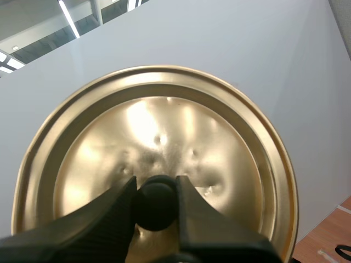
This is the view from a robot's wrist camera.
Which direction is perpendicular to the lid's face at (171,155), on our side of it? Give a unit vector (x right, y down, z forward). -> [0.01, -0.13, -0.99]
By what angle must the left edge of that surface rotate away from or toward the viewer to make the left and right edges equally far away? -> 0 degrees
